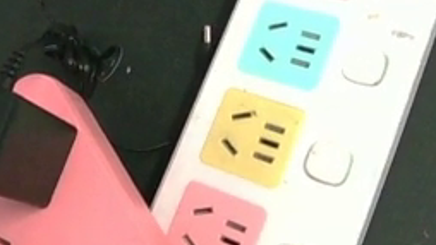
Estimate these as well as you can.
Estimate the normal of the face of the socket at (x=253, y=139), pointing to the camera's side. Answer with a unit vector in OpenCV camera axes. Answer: [-0.20, -0.27, -0.94]
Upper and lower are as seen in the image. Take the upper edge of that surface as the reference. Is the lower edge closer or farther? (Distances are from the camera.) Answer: Closer
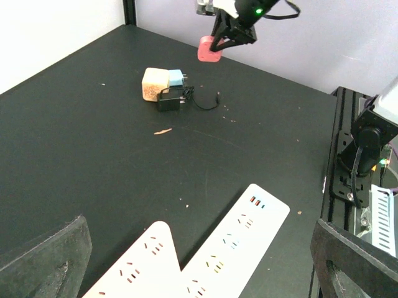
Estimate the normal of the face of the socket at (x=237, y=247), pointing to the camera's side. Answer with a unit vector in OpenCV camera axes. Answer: [0.10, -0.64, -0.76]
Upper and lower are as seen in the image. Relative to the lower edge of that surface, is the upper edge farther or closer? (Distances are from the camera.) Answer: Farther
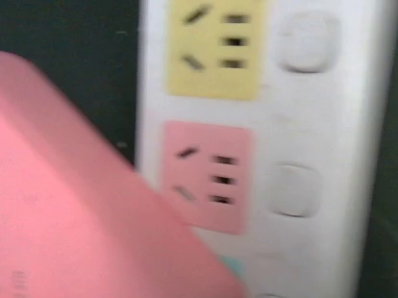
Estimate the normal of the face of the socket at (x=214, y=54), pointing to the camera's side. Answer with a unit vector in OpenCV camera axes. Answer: [-0.57, -0.03, -0.82]
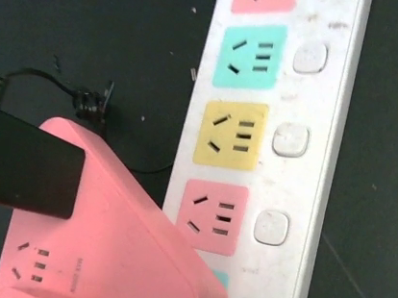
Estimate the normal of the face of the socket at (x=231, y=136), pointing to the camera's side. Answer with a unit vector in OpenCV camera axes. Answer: [-0.39, -0.36, -0.85]
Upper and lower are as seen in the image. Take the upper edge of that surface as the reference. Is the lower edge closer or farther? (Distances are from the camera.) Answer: Closer
